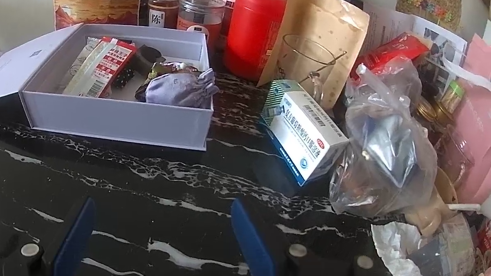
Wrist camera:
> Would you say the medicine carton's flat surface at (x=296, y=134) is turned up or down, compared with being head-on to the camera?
Down.
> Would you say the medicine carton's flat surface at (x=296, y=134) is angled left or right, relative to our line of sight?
Left.
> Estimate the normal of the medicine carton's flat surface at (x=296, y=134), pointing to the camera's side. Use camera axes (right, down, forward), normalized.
[-0.84, 0.12, -0.53]
